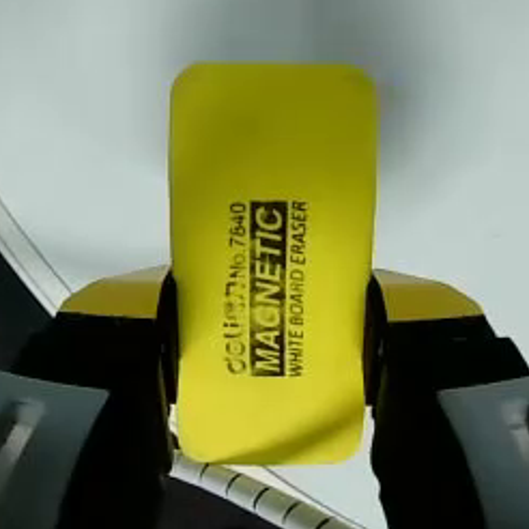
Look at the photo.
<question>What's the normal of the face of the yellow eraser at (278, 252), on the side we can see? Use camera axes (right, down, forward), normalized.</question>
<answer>(0.02, 0.22, -0.98)</answer>
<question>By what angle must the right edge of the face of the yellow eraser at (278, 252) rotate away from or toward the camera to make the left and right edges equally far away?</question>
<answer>turn it 3° toward the camera</answer>
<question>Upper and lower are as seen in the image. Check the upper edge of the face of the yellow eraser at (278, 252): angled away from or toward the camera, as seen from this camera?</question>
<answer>toward the camera</answer>
